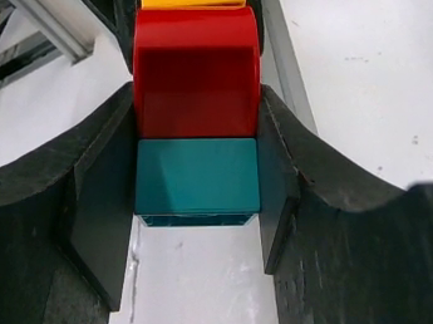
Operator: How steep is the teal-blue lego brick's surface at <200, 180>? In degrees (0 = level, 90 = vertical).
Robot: 39 deg
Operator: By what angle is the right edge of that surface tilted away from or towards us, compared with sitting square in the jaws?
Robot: towards by 2 deg
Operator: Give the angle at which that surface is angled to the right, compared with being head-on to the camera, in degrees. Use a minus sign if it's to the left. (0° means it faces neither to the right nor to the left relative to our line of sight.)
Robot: -4
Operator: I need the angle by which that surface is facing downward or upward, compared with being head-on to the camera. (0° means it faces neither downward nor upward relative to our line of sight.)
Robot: up by 6 deg
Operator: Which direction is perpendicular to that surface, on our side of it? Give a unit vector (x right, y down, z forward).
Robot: (-0.04, -0.14, -0.99)
